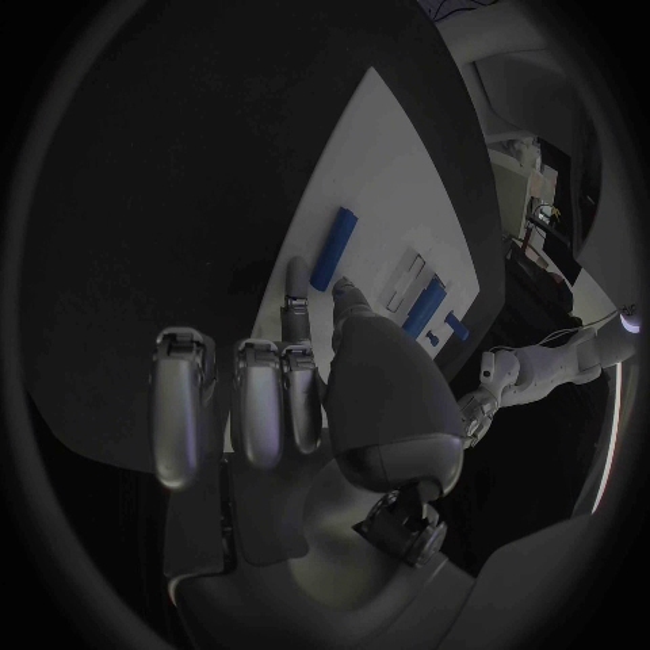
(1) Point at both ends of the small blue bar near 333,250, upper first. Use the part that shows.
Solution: 350,211 and 316,289
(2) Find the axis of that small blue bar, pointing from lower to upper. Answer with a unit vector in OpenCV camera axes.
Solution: [0.46, -0.77, -0.45]
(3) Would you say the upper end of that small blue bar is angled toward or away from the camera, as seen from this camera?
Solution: toward
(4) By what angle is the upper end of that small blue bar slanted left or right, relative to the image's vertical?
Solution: right by 24 degrees
